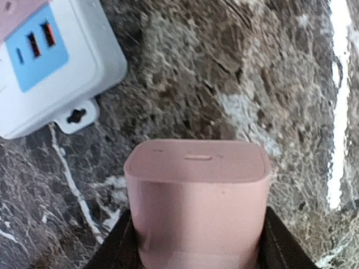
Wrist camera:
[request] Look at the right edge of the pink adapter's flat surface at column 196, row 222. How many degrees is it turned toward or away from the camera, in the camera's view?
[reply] 6° toward the camera
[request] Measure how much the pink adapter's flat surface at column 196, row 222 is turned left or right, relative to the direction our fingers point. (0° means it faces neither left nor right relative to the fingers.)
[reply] 4° left
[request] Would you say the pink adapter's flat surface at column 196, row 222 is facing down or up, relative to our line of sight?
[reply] down
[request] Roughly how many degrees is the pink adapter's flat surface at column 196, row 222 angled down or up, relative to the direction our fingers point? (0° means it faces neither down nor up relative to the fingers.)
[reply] 15° up
